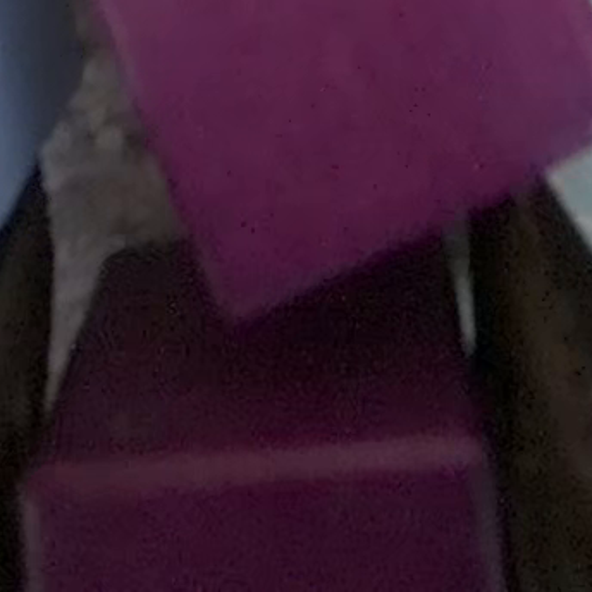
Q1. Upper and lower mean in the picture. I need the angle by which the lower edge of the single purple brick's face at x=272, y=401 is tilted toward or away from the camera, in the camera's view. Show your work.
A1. Normal (right, down, forward): (-0.08, -0.90, -0.43)
Result: 61° toward the camera.

